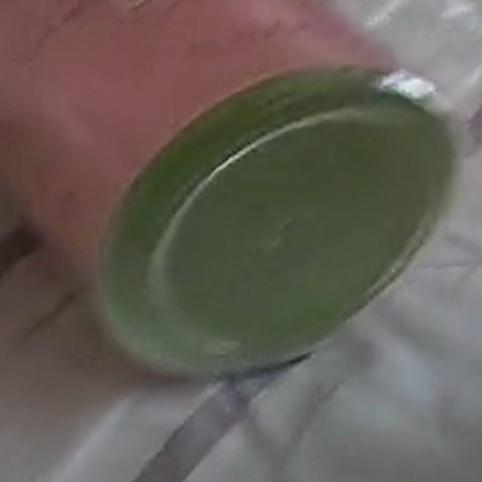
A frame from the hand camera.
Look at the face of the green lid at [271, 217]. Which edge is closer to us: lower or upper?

Upper.

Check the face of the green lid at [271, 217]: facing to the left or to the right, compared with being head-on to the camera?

Right.

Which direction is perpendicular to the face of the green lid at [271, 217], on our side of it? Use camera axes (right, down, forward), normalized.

x=0.48, y=0.57, z=-0.66

